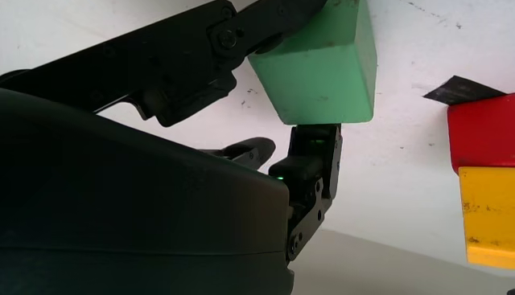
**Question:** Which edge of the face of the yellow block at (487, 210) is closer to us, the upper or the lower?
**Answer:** the lower edge

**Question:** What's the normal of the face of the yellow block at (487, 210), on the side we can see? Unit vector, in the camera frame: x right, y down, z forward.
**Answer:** x=-0.48, y=-0.42, z=-0.77

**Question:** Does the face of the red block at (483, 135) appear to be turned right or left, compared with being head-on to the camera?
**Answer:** left

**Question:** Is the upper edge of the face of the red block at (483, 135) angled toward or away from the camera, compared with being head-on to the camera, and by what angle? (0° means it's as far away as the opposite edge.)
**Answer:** 27 degrees away from the camera

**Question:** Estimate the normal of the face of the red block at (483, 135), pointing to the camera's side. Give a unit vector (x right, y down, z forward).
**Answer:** x=-0.62, y=-0.44, z=-0.65

